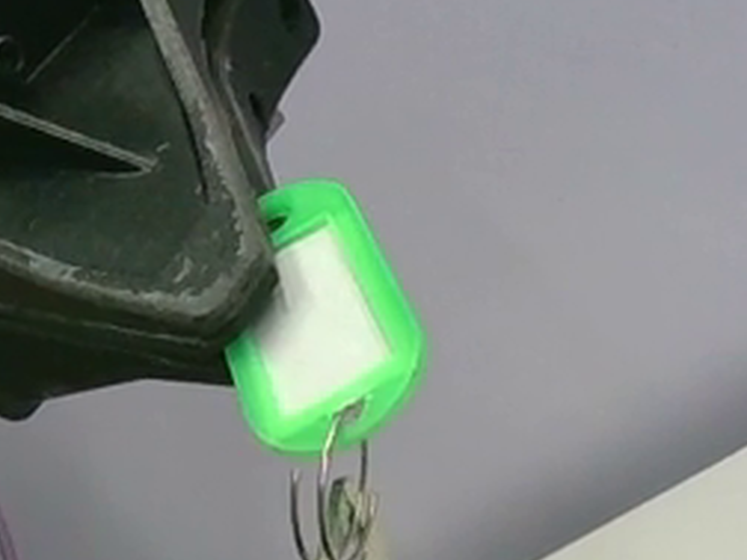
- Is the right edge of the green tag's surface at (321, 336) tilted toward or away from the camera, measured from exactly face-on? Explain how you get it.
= Normal (right, down, forward): [-0.41, -0.67, -0.61]
Result: Toward.
